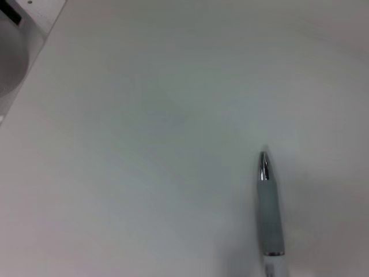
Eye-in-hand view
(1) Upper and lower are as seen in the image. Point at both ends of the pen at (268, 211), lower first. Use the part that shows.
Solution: (274, 276) and (263, 151)
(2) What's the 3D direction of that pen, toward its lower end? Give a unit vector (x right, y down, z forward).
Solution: (0.05, 0.98, -0.19)
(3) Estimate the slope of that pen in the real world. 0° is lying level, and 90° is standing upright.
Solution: 2°.
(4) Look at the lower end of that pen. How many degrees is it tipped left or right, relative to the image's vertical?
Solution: Right by 5°.
